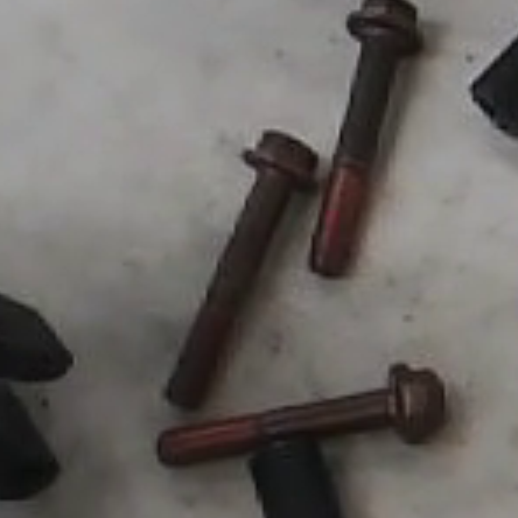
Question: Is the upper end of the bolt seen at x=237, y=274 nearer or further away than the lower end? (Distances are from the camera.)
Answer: Further away

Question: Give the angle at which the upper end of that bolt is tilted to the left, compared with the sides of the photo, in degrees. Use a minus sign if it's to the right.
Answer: -23

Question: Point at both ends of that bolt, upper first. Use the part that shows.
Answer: x=294, y=138 and x=181, y=408

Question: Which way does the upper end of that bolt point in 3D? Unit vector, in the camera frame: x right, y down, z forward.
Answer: [0.39, -0.91, 0.16]

